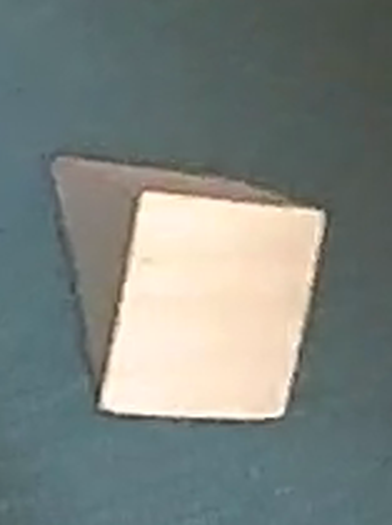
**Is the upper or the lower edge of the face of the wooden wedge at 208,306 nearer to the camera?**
the upper edge

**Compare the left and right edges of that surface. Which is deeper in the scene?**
the right edge

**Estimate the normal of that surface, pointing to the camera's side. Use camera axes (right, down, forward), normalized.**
x=0.50, y=0.23, z=-0.84

